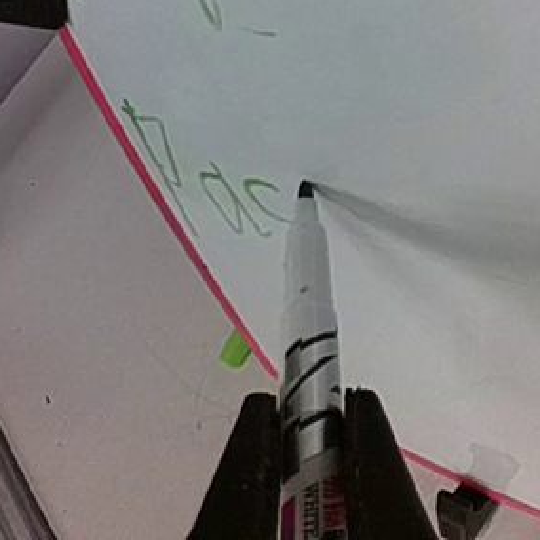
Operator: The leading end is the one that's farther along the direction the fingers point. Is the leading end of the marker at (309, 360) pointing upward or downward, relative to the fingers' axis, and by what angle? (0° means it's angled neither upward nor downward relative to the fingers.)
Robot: 0°
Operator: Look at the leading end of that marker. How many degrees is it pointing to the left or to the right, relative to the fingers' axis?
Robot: to the left by 1°
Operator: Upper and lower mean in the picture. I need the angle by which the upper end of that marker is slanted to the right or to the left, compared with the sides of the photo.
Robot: to the left by 1°
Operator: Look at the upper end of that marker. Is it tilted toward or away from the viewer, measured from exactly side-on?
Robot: away from the viewer
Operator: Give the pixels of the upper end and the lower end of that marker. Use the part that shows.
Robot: (305, 181) and (314, 539)
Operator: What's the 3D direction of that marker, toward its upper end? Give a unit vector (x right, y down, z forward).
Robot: x=0.03, y=-0.68, z=0.73
